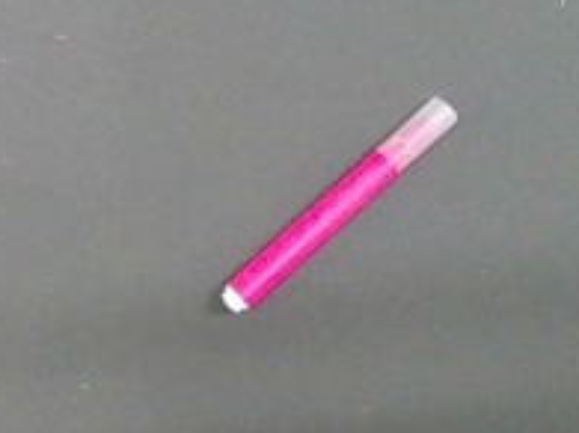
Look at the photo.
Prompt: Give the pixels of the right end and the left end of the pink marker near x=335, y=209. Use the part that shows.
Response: x=449, y=105 and x=228, y=307

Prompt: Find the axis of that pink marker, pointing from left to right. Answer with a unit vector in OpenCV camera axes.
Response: (0.72, -0.68, 0.12)

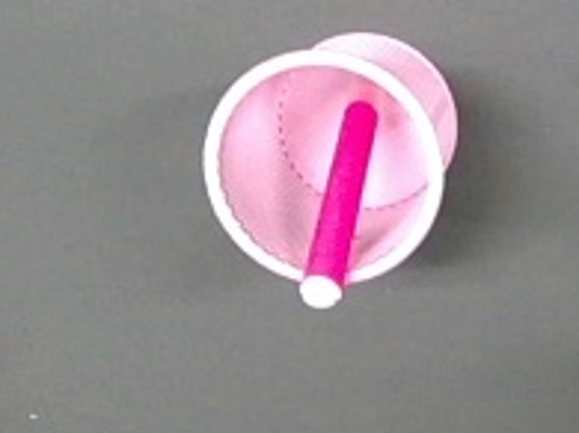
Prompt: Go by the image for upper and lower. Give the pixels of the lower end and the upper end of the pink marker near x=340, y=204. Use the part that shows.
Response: x=317, y=307 and x=364, y=101

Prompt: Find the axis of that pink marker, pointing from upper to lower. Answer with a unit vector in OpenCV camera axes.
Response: (-0.20, 0.77, -0.61)

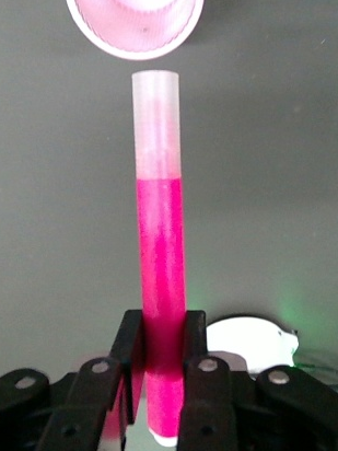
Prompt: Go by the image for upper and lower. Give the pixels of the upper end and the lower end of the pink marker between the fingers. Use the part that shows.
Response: x=156, y=70 and x=165, y=446

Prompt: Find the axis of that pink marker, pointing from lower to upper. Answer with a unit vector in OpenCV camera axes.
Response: (-0.02, -0.99, -0.15)

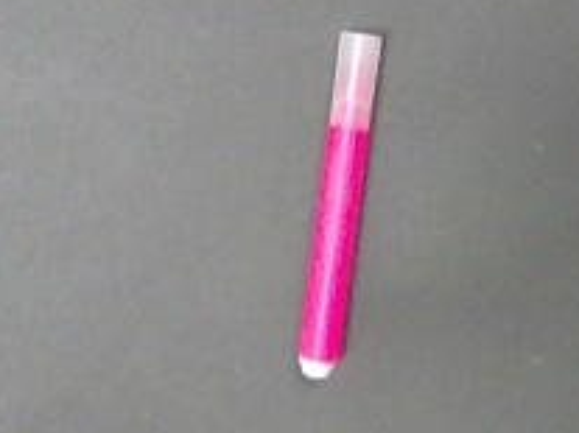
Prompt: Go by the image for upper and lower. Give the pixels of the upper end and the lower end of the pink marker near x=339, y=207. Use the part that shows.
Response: x=362, y=33 and x=316, y=379

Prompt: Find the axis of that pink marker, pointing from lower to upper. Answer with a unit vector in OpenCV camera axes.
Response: (0.12, -0.98, -0.13)

